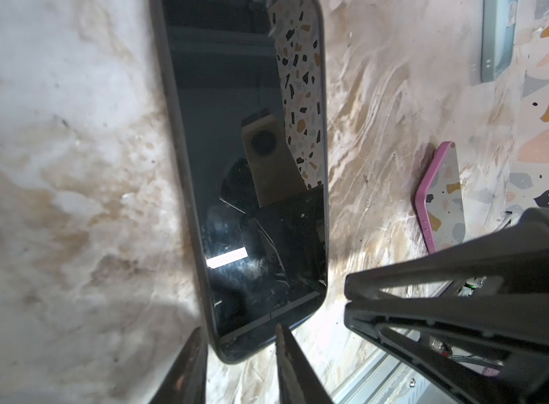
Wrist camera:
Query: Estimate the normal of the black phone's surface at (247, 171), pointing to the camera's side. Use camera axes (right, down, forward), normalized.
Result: (0.63, 0.09, -0.77)
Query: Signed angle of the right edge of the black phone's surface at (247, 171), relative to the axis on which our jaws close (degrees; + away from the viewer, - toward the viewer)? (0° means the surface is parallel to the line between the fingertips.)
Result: 31
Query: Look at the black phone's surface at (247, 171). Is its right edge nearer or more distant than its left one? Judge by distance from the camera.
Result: More distant
